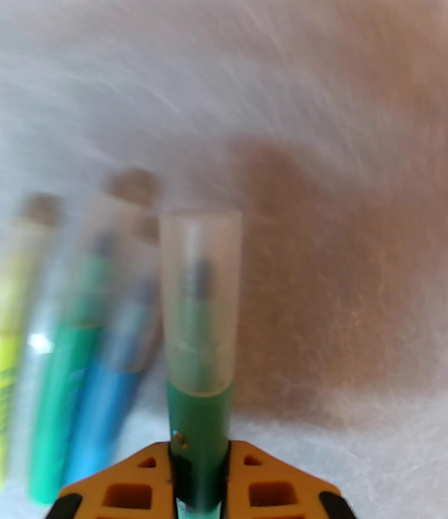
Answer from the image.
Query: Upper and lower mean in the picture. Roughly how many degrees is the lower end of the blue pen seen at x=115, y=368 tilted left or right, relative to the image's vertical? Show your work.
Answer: Ends: lower x=82, y=489; upper x=155, y=245
Result: Left by 16 degrees
